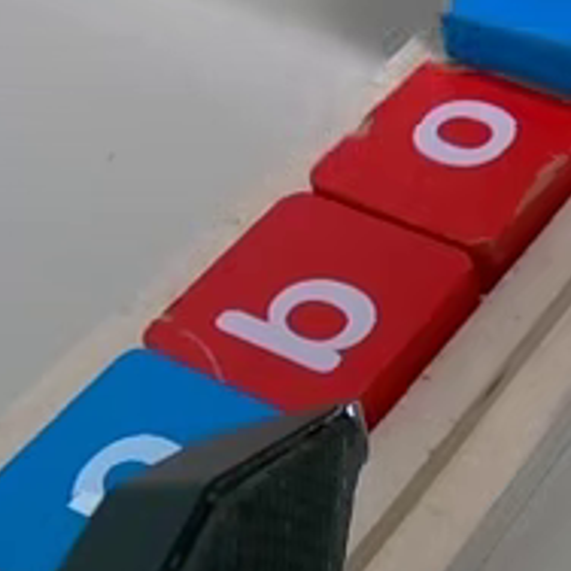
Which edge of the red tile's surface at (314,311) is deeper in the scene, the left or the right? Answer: the left edge
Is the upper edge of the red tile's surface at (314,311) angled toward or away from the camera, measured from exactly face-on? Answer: away
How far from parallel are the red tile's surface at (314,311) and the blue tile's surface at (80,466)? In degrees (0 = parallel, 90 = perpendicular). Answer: 2°
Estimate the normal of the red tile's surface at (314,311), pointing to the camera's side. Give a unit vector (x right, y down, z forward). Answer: [-0.18, -0.69, -0.70]
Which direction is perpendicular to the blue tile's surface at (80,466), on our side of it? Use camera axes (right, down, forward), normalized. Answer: [-0.22, -0.69, -0.69]
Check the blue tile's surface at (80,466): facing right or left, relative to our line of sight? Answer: left
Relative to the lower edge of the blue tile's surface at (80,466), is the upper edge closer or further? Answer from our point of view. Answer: further
